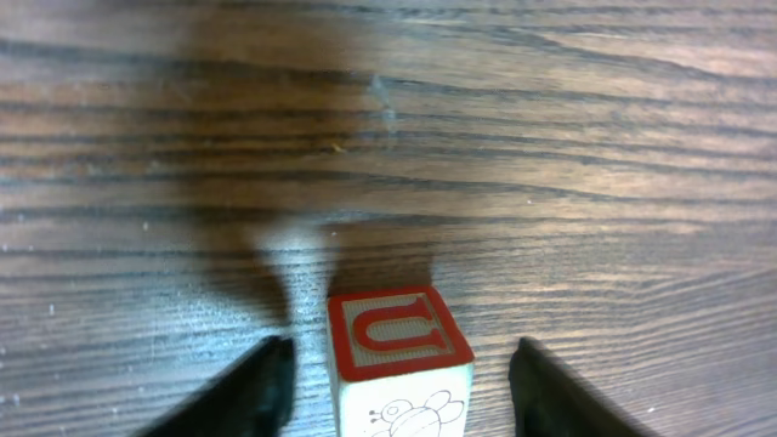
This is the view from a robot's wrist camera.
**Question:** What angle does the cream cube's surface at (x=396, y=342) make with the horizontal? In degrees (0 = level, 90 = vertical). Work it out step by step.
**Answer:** Normal (right, down, forward): x=0.03, y=-0.89, z=-0.45
Up: x=0.24, y=0.41, z=-0.88
Result: 88°

